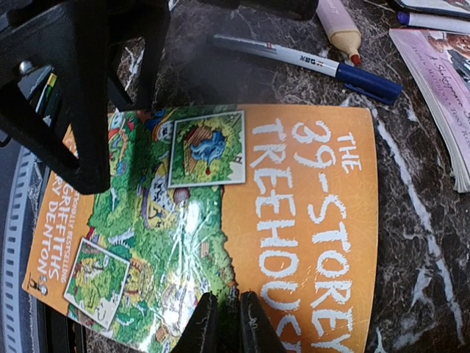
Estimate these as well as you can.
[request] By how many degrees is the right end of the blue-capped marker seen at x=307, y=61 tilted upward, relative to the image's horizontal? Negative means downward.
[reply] -17
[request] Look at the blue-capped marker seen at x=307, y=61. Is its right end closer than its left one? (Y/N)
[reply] Y
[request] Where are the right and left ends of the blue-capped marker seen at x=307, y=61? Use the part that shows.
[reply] x=399, y=97 and x=210, y=38
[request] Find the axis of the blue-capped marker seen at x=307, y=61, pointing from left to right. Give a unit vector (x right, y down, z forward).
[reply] (0.83, 0.42, -0.36)
